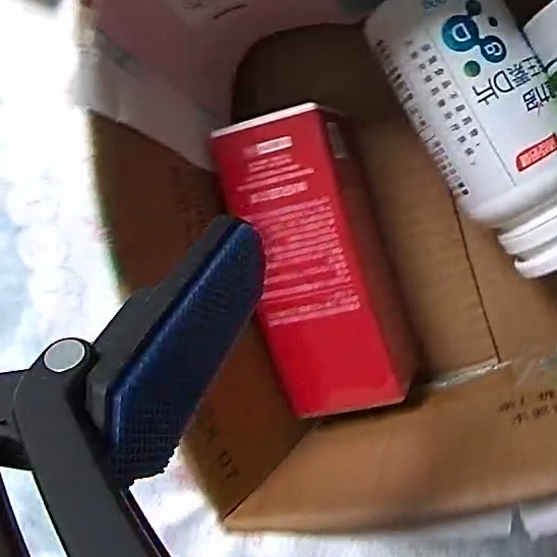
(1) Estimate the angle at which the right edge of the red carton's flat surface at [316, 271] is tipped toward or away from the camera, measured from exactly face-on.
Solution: 14 degrees toward the camera
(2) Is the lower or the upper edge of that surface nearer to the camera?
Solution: the upper edge
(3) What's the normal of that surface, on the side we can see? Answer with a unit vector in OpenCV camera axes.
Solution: (-0.29, 0.17, -0.94)
